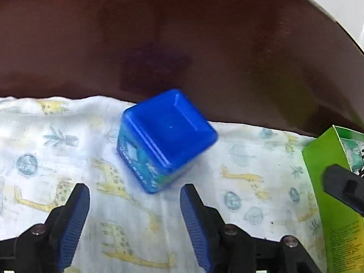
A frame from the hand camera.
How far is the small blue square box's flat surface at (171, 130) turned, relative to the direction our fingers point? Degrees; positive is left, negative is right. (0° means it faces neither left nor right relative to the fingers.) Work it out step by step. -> Normal (right, down, forward): [0.36, -0.48, -0.80]
Fingers: [-0.21, -0.27, 0.94]
Result: -14
